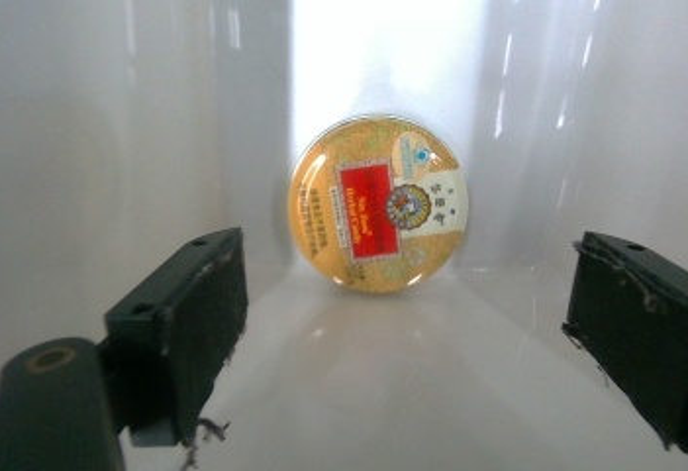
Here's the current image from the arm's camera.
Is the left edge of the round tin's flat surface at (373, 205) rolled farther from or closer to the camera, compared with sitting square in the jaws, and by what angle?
3 degrees farther from the camera
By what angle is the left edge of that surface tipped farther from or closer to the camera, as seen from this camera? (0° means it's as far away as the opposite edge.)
2 degrees farther from the camera
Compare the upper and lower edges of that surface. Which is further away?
The lower edge
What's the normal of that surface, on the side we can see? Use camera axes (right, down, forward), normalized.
[-0.09, 0.30, -0.95]
